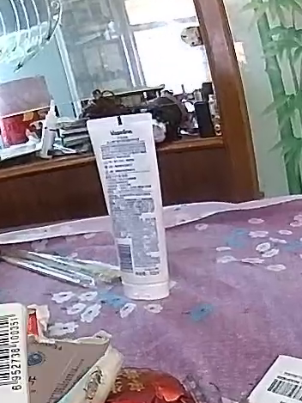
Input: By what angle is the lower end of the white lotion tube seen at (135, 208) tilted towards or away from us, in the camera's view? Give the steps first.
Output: Ends: lower (147, 302); upper (119, 115)
Axis, upper to lower (right, down, forward): x=0.12, y=0.99, z=0.08
Result: away by 5 degrees
